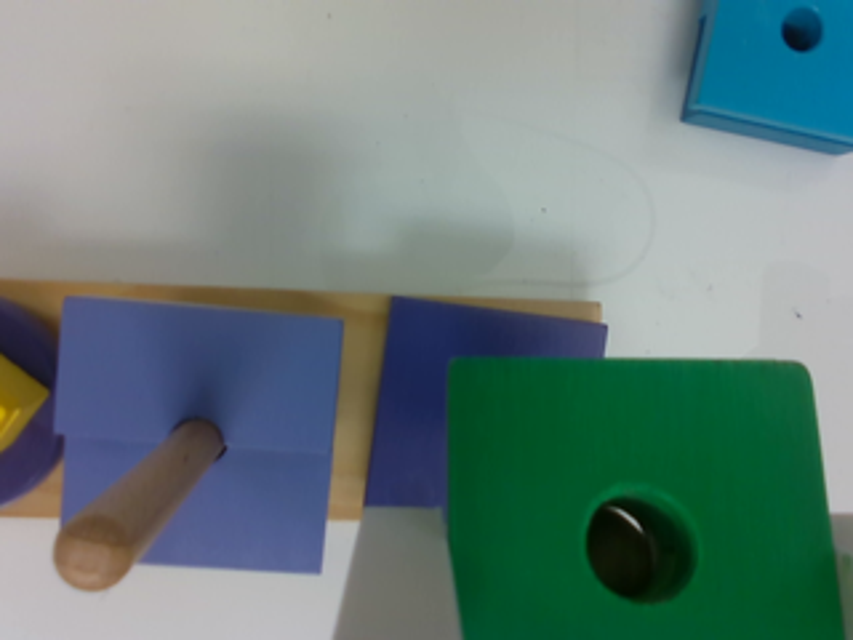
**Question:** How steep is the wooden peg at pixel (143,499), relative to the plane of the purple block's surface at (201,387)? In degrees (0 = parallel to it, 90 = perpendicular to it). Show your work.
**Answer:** Ends: lower (66,581); upper (214,425)
Axis, upper to lower (right, down, forward): (0.06, 0.08, -0.99)
Other normal: (0.10, 0.04, -0.99)
Result: 87°.

